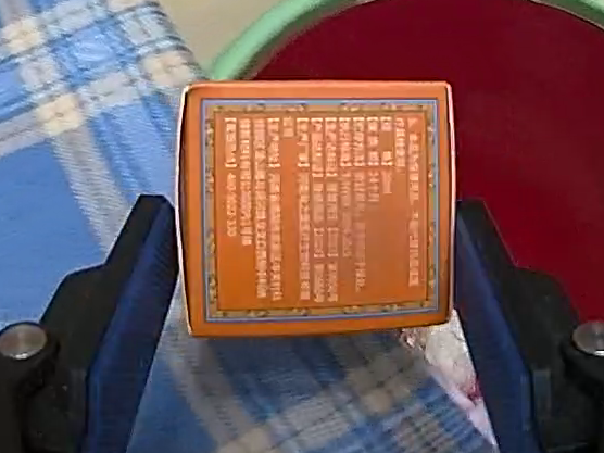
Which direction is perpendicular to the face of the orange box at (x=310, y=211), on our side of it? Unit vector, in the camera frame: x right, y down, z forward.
[0.13, 0.12, -0.98]
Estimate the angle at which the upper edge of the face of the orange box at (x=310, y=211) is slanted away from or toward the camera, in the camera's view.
6° toward the camera
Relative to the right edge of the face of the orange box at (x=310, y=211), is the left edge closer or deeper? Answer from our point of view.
closer
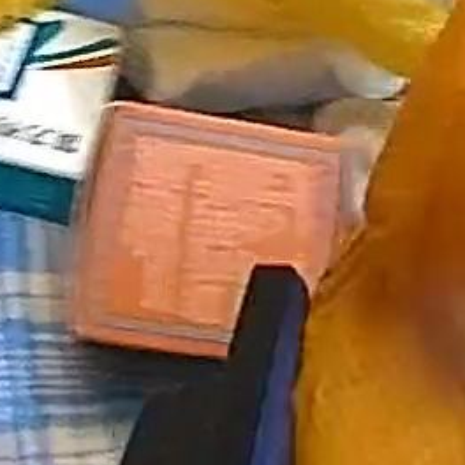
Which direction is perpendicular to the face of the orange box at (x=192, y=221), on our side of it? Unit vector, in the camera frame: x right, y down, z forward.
[0.16, -0.05, -0.99]
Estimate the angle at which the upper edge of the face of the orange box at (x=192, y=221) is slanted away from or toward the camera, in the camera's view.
4° away from the camera
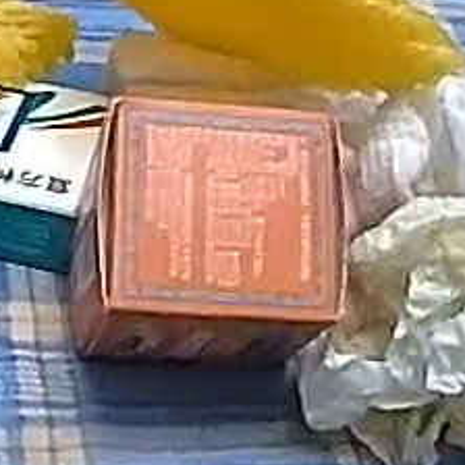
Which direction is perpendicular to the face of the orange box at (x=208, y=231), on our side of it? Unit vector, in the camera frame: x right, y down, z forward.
[0.21, -0.29, -0.93]
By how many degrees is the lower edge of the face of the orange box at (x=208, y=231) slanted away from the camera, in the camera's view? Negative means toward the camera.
-17
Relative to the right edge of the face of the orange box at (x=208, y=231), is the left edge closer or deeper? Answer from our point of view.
closer
